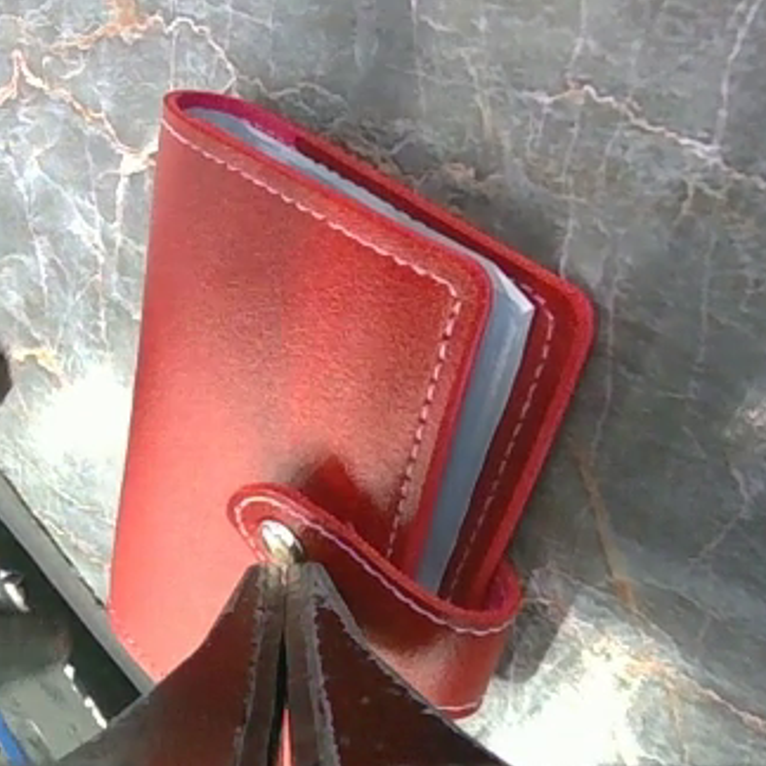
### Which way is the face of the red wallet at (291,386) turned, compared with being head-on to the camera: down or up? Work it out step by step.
Normal (right, down, forward): [-0.68, 0.17, -0.71]
Result: Down

